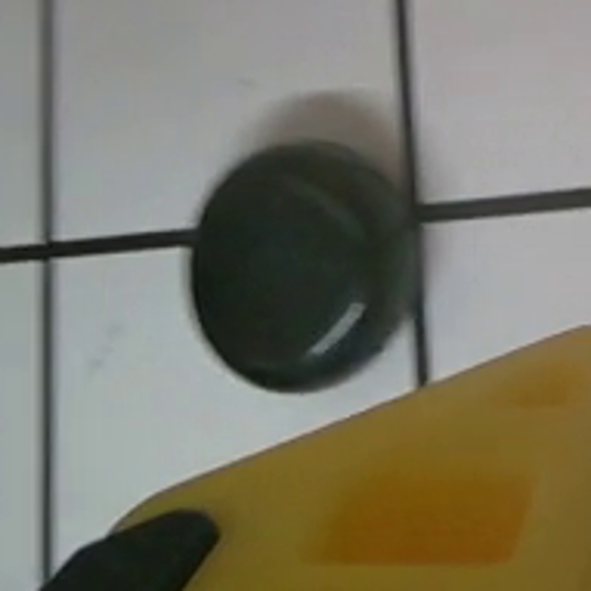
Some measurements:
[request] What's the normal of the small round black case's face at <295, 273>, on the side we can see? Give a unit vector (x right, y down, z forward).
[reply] x=-0.57, y=0.07, z=-0.82
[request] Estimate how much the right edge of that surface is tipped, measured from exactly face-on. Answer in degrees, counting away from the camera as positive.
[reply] -35
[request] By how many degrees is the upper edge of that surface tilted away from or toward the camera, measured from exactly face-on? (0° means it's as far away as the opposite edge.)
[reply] Toward by 4 degrees
